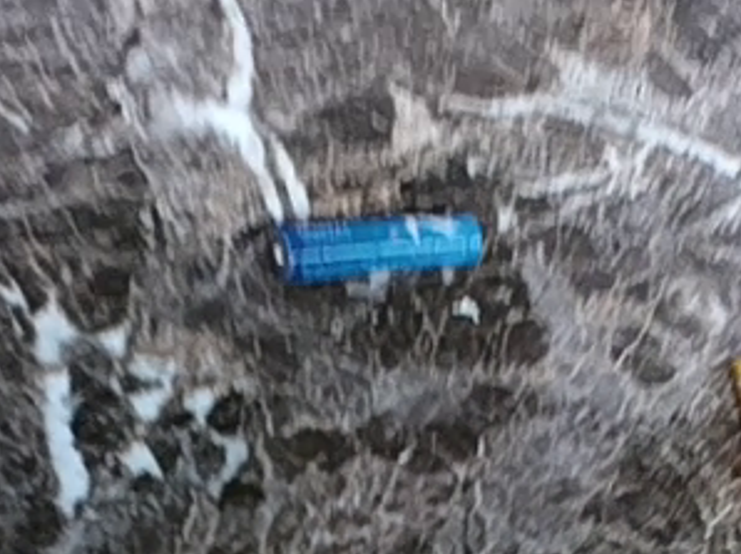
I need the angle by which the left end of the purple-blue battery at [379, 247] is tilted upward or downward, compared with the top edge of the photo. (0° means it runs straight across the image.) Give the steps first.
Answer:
Ends: left [276, 256]; right [482, 241]
Result: 4 degrees downward
